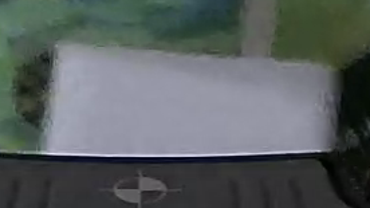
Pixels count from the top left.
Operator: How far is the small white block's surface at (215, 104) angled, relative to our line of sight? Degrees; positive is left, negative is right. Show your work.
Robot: Normal (right, down, forward): [0.02, -0.23, -0.97]
Result: -3
